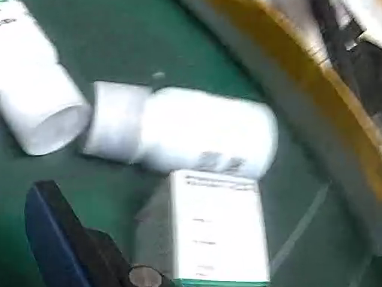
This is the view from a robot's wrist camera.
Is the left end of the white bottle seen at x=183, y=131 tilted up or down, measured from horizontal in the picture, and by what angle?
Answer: Up by 9 deg.
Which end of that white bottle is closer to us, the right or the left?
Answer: Left.
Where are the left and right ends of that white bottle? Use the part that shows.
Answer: x=88, y=116 and x=276, y=146
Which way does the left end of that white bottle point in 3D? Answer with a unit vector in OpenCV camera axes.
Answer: (-0.92, -0.15, -0.35)
